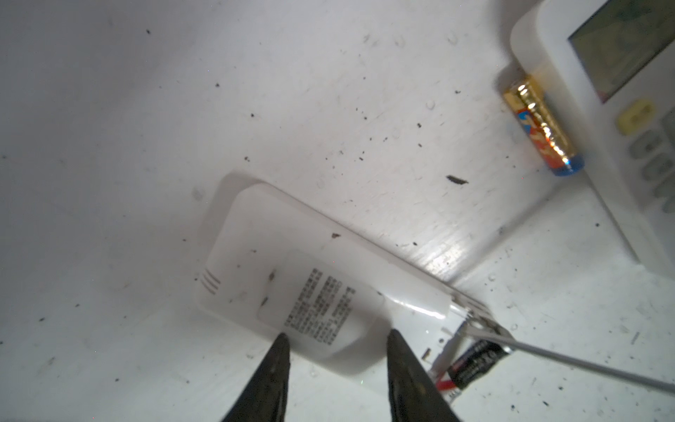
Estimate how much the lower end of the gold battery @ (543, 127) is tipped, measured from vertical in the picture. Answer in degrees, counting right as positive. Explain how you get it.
Ends: lower (572, 174); upper (515, 84)
Result: 33

